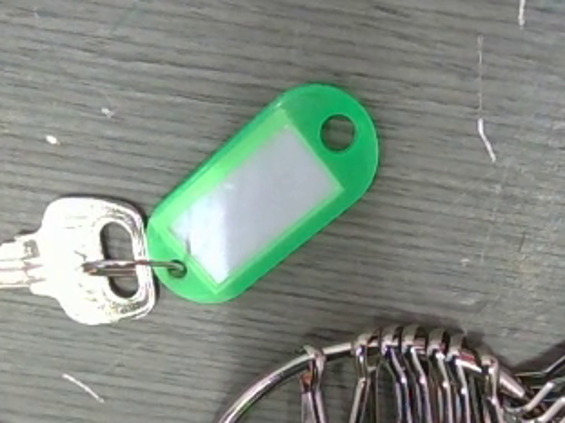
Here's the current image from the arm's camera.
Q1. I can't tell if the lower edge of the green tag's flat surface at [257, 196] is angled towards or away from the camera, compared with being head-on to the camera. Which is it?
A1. away from the camera

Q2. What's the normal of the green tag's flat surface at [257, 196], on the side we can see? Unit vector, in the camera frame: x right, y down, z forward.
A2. (-0.08, 0.23, -0.97)

